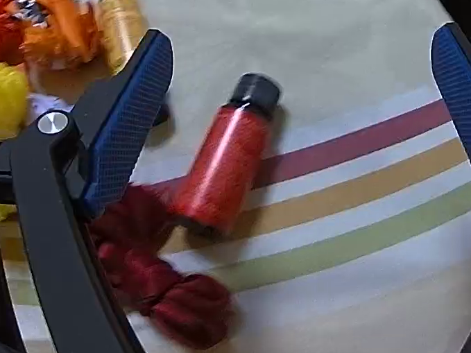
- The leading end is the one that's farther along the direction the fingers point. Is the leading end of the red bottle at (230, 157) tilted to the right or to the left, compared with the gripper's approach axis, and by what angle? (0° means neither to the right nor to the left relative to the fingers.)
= Right by 19 degrees.
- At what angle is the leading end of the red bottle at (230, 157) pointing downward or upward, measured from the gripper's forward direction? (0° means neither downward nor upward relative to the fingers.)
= Up by 20 degrees.
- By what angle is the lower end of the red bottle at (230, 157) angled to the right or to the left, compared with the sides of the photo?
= Left by 25 degrees.
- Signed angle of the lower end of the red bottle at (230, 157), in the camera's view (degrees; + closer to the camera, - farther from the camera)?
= 20
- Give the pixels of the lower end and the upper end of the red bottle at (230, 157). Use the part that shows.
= (192, 236) and (268, 77)
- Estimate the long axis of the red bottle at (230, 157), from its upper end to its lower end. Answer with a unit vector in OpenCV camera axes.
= [-0.39, 0.87, -0.29]
